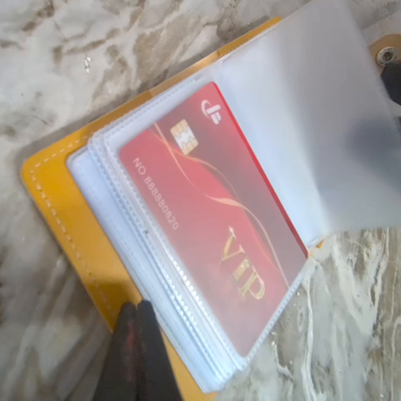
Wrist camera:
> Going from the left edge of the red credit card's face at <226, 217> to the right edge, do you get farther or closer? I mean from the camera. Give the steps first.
Normal (right, down, forward): x=0.63, y=-0.06, z=-0.78
Result: farther
